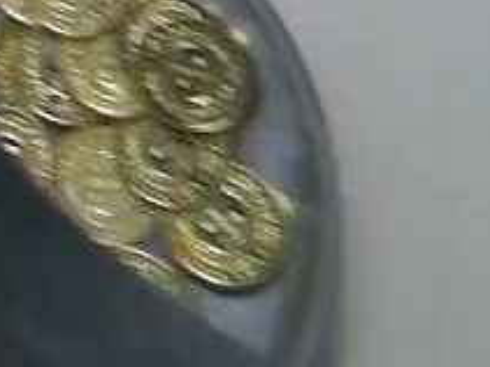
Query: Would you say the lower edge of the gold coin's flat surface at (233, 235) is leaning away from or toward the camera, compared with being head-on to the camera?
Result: toward
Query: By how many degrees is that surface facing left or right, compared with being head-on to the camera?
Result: left by 1°
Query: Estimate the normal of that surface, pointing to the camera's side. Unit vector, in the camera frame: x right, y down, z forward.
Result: [-0.01, -0.18, -0.98]
